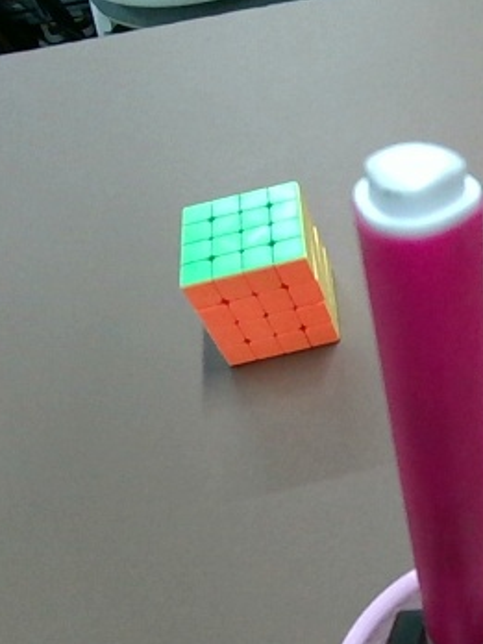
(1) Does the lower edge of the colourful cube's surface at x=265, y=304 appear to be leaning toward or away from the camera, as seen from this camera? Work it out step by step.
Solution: Normal (right, down, forward): x=0.01, y=0.70, z=-0.72
Result: Away.
